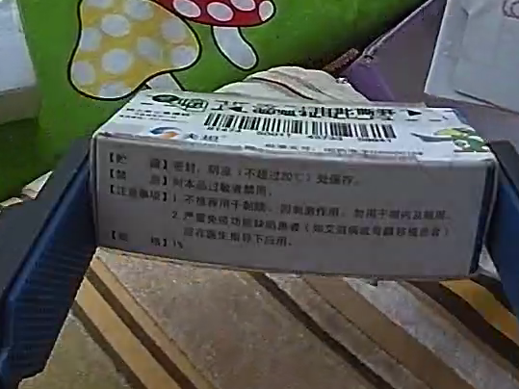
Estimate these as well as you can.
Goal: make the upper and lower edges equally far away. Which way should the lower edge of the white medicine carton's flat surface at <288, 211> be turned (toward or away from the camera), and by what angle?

Turn it 22° toward the camera.

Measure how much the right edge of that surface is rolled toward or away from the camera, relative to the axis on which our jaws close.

5° toward.

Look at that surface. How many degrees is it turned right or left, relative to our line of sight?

4° left.

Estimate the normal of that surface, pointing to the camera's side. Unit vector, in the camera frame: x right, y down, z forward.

[-0.12, 0.34, -0.93]

